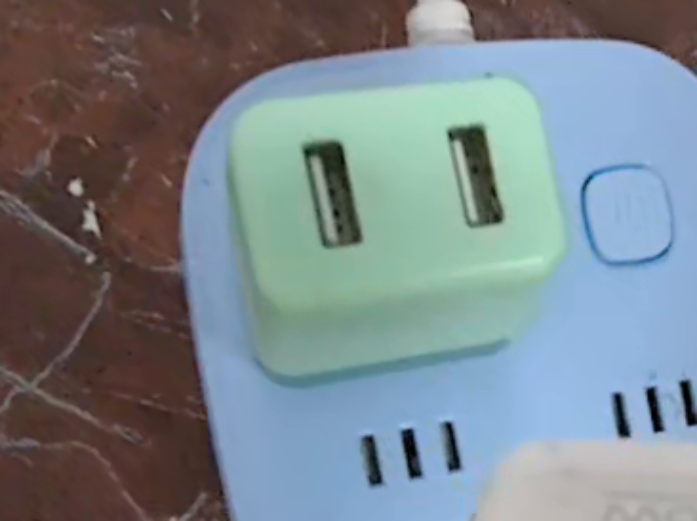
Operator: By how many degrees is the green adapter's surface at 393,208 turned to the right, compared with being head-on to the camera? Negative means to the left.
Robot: 7
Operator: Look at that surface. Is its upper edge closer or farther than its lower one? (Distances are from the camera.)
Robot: Farther.
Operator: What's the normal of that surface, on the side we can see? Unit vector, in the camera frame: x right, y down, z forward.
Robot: x=0.08, y=-0.24, z=-0.97
